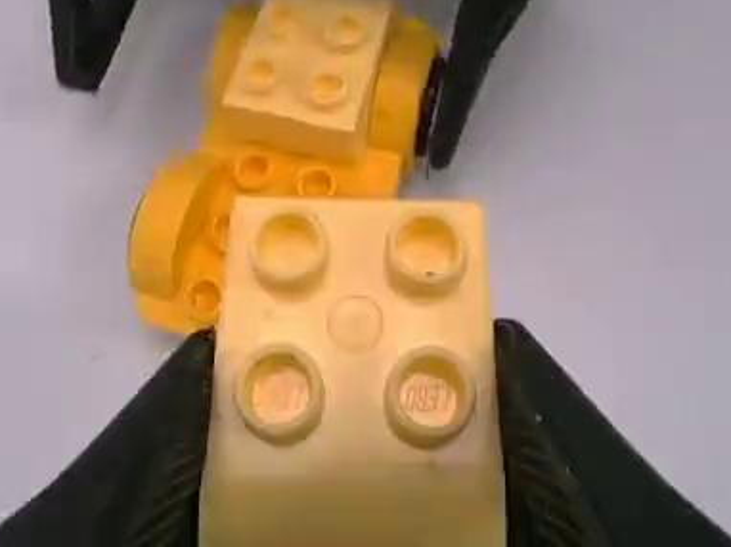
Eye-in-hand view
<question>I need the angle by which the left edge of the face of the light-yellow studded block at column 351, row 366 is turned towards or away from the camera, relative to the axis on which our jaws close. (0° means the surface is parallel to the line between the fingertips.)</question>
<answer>Towards by 1 degree</answer>
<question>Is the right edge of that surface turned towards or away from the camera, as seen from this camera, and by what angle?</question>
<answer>0 degrees</answer>
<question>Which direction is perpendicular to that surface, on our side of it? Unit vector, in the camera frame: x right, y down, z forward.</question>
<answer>(0.02, -0.23, -0.97)</answer>
